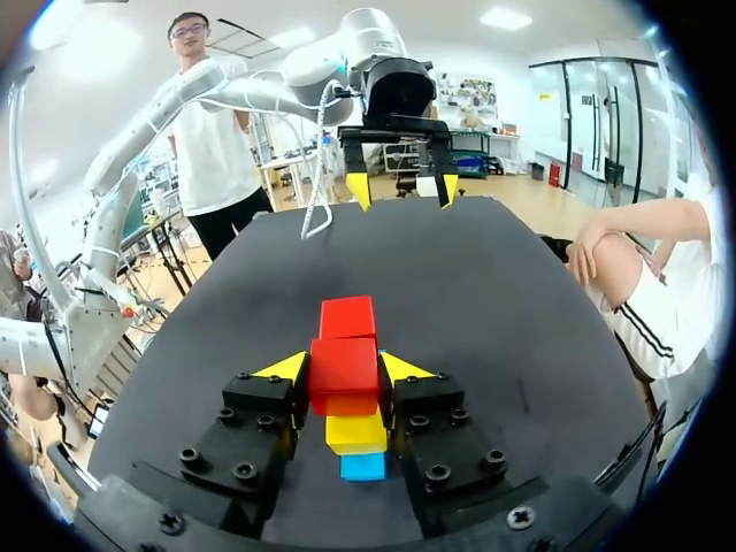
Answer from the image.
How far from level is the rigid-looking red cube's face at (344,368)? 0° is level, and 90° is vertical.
5 degrees.
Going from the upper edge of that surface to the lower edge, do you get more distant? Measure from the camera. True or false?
False.
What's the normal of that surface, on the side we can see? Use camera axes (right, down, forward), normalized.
(-0.05, -0.76, -0.64)
